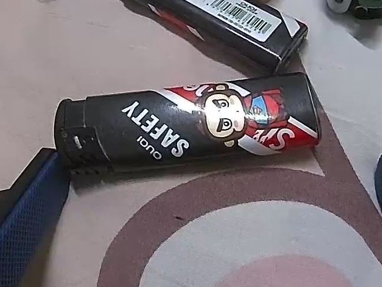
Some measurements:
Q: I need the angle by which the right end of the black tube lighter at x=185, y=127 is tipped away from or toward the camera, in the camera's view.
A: 4 degrees toward the camera
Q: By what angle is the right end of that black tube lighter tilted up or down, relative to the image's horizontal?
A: 9 degrees up
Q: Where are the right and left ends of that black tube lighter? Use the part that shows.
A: x=315, y=102 and x=55, y=145
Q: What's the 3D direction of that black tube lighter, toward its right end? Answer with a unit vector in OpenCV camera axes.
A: (0.98, -0.17, -0.06)
